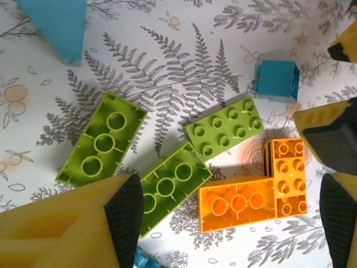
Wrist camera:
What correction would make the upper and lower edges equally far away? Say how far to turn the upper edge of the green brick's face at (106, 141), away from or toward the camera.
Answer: 0 degrees
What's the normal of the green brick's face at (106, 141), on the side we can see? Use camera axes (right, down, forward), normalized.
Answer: (0.22, -0.02, -0.97)
